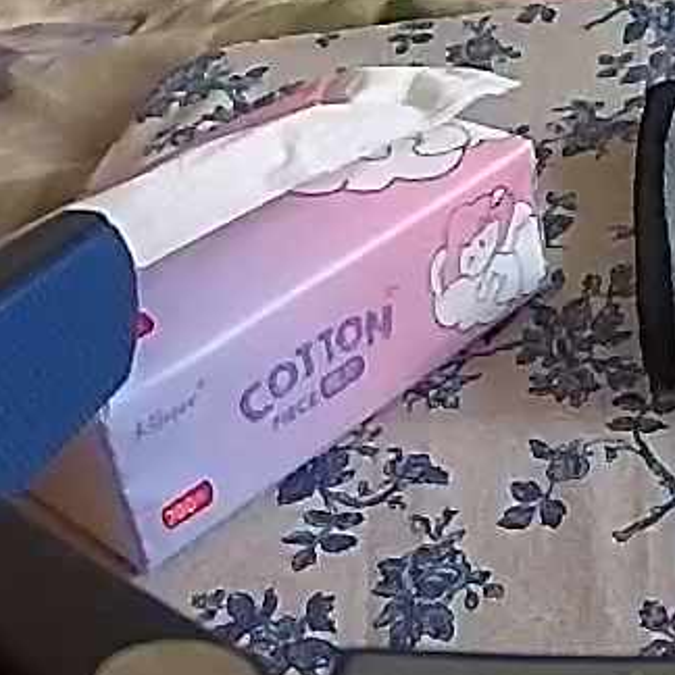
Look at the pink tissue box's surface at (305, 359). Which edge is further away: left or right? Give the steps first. Normal (right, down, forward): (0.67, 0.32, -0.67)
Result: The right edge
